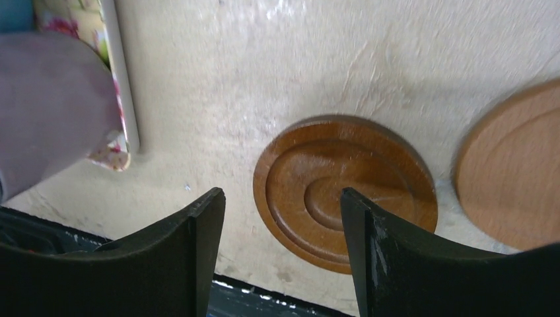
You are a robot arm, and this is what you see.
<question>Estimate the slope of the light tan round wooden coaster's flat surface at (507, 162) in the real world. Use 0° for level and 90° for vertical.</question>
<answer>3°.</answer>
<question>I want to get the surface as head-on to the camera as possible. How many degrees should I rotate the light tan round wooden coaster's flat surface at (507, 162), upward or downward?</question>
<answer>Turn it up by 31°.</answer>
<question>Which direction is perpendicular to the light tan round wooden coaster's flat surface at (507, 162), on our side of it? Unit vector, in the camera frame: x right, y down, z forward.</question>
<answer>x=-0.39, y=0.49, z=-0.78</answer>
